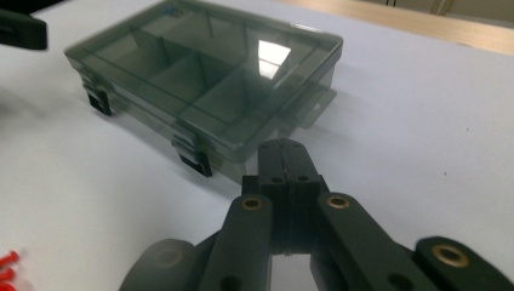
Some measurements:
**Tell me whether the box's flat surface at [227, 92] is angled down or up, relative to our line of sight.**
Up

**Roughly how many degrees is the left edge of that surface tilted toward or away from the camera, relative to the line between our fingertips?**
Away by 2°

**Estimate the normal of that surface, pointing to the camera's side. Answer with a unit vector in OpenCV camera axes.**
(-0.03, -0.68, -0.73)

